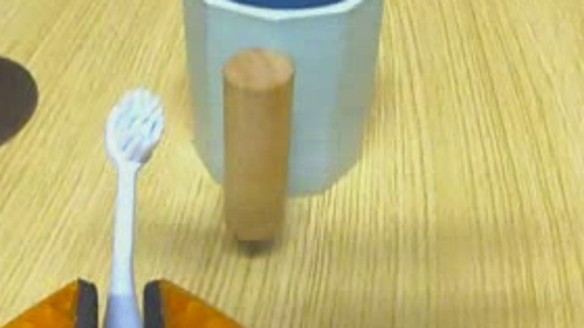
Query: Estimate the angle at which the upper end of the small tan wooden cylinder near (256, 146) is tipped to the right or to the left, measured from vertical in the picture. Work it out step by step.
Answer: Ends: upper (256, 49); lower (253, 243)
Result: To the right by 1°
